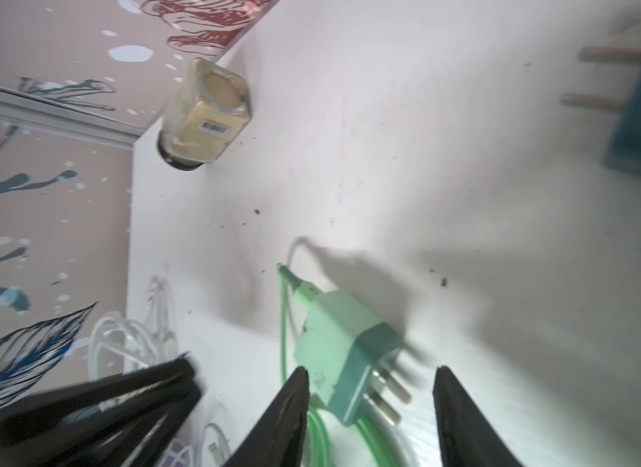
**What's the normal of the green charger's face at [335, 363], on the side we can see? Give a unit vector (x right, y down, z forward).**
x=-0.75, y=-0.05, z=-0.66

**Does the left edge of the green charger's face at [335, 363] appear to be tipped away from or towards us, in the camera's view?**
away

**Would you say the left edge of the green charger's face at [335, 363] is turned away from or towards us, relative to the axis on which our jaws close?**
away

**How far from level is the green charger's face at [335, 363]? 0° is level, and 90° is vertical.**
1°

